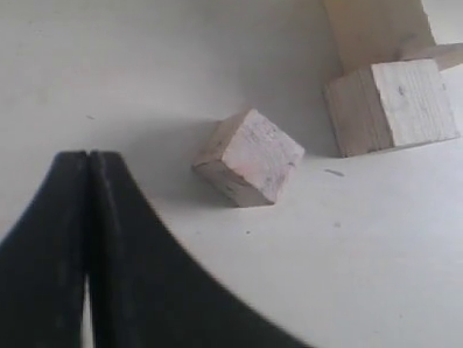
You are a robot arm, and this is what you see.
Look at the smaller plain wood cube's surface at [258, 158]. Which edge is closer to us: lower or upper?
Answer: Lower.
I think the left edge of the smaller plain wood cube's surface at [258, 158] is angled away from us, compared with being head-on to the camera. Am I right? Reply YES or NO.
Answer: NO
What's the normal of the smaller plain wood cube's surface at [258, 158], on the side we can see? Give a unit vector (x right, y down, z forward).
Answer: [0.44, -0.13, -0.89]
